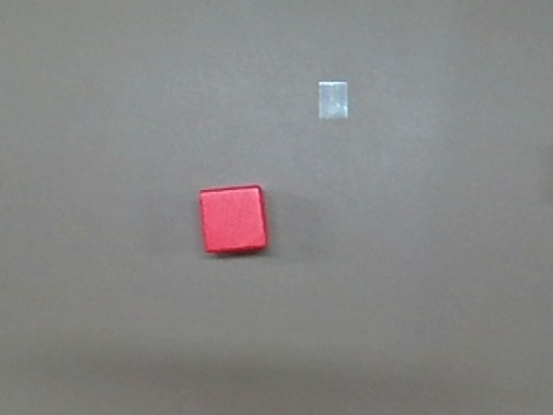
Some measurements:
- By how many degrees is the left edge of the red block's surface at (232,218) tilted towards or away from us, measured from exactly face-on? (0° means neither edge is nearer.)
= 6 degrees away
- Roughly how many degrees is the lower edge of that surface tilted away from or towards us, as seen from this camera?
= 0 degrees
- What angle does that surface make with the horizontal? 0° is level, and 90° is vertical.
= 2 degrees
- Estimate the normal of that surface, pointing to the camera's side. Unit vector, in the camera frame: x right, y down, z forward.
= [-0.04, -0.01, -1.00]
